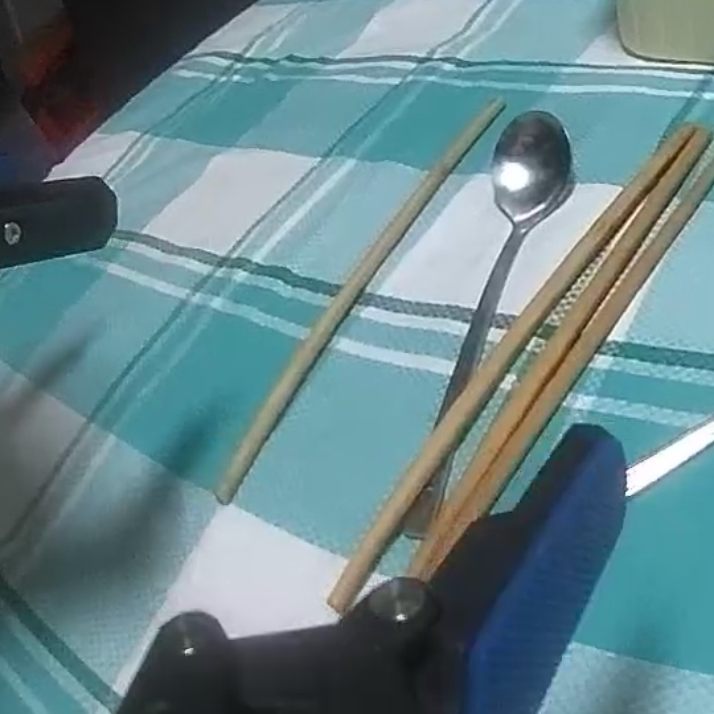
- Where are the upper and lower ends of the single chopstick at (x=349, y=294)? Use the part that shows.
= (x=499, y=100) and (x=220, y=500)
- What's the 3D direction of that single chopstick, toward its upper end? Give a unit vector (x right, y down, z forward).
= x=0.49, y=-0.72, z=0.49
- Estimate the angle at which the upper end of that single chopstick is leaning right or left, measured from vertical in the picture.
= 35° right
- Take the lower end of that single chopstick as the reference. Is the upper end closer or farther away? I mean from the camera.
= Farther away
